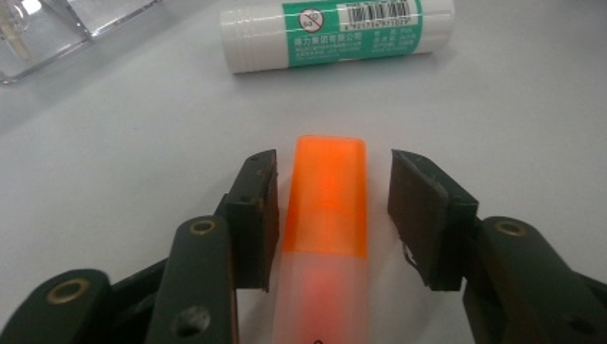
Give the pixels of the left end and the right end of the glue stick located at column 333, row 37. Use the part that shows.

column 223, row 44 and column 452, row 30

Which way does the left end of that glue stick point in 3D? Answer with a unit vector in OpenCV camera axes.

(-0.99, 0.10, -0.08)

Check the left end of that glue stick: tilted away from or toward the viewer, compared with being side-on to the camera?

toward

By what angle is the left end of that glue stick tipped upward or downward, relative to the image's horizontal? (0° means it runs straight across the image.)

4° down

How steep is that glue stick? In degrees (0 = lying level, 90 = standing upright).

1°

